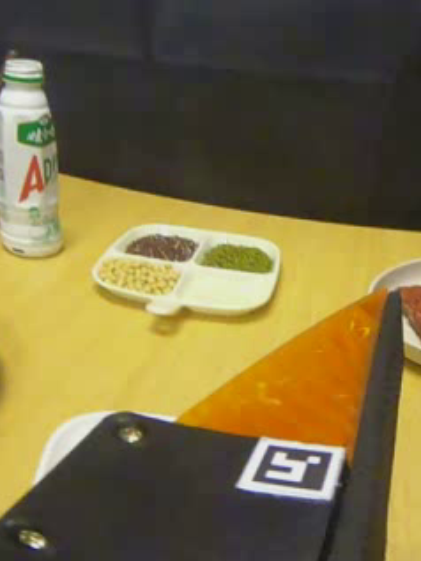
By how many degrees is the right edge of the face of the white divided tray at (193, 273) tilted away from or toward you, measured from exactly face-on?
Toward by 3 degrees.

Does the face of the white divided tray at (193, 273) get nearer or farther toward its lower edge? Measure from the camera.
Nearer.

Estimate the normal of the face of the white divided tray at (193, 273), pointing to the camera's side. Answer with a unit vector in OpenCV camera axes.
x=-0.02, y=-0.85, z=-0.52

